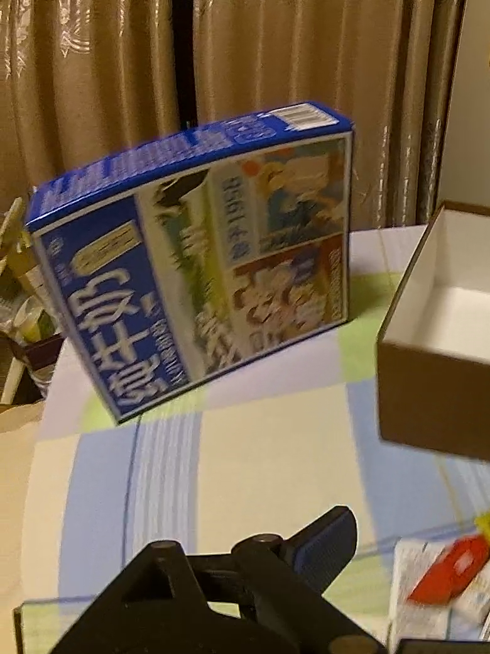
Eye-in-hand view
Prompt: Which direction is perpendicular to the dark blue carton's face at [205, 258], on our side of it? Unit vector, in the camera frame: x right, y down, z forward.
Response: [0.33, 0.56, -0.76]

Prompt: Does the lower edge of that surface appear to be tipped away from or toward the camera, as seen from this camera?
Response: Away.

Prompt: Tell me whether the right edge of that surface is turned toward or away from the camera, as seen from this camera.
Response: Away.

